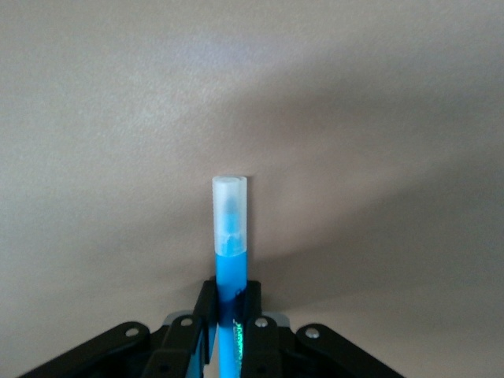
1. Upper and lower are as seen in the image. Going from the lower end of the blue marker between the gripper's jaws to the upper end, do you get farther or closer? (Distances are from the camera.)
closer
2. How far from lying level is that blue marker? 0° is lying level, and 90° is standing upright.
4 degrees
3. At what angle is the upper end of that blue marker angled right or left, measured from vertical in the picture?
0 degrees
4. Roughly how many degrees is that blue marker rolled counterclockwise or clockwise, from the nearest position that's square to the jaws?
1 degree clockwise
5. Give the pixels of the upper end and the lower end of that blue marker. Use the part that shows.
x=230, y=176 and x=231, y=377
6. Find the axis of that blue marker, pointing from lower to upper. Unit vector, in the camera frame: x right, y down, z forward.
[0.01, -0.98, -0.21]
